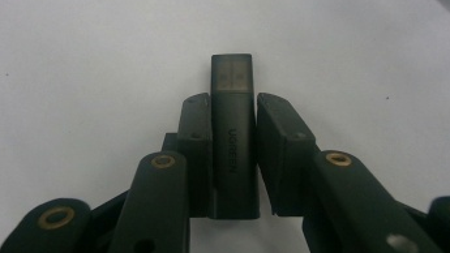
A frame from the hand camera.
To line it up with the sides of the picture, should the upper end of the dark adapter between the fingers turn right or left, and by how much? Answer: turn it right by 2°
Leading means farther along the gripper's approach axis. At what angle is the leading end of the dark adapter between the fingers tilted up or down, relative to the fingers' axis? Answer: up by 58°
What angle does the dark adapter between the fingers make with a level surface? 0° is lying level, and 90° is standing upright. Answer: 4°
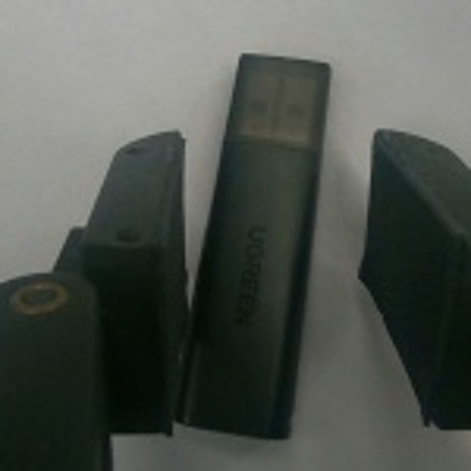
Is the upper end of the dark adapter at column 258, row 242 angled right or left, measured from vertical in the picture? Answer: right
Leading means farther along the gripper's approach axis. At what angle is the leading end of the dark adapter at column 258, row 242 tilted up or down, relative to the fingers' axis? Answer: up by 60°
